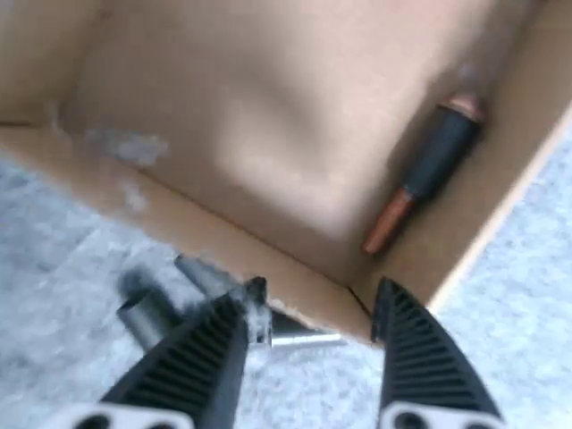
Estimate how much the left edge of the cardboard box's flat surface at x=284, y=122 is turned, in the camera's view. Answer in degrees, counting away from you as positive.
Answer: -5
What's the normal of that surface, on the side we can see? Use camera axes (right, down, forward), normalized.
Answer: (0.10, 0.21, -0.97)
